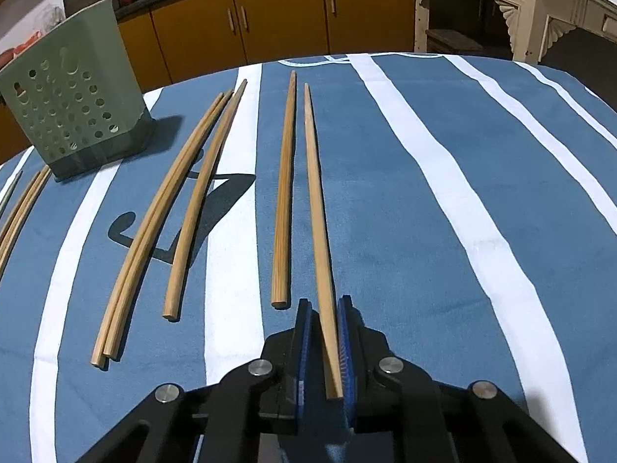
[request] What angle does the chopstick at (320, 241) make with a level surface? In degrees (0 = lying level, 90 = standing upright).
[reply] 0 degrees
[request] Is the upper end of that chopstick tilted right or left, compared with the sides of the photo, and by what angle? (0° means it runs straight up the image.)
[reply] left by 6 degrees
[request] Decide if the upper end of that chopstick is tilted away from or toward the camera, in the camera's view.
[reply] away
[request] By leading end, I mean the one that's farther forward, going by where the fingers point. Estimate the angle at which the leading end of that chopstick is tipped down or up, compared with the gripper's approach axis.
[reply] up by 36 degrees
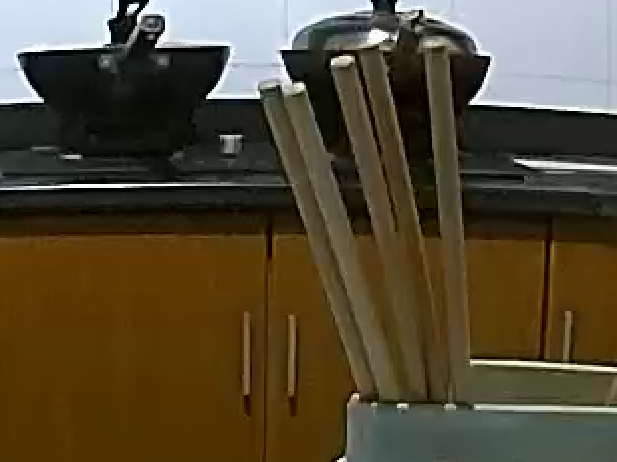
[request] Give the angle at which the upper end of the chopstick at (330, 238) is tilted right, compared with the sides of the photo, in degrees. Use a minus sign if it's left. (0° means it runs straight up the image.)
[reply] -17
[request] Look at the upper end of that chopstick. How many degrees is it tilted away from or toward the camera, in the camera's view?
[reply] toward by 29 degrees
